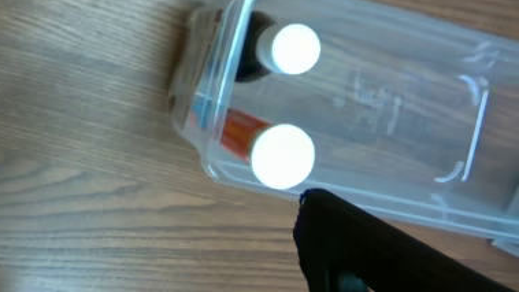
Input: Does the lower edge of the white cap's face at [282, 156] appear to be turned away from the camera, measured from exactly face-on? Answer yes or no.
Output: yes
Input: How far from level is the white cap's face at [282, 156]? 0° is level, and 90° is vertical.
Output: 2°
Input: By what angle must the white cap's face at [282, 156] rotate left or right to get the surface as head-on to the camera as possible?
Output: turn it left by 36°
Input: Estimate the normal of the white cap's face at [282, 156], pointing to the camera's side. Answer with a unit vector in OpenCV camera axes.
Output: (0.53, 0.23, -0.82)
